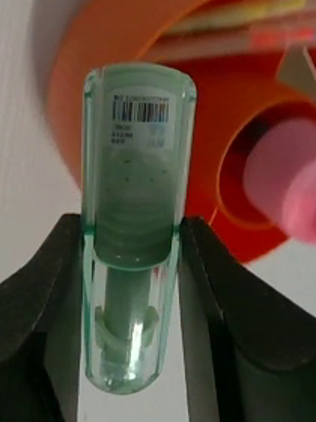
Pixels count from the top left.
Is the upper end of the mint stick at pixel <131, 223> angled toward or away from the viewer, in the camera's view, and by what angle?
toward the viewer by 26°
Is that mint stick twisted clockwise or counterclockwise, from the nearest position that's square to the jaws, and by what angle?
clockwise by 4°
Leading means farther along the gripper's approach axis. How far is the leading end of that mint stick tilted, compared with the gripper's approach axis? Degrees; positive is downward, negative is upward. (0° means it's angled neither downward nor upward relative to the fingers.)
-57
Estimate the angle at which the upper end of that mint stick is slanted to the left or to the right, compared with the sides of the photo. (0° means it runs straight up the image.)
to the right by 3°
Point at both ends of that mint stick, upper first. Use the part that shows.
<140, 63> and <122, 394>
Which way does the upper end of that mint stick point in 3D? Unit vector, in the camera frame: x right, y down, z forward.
x=0.06, y=-0.92, z=-0.39
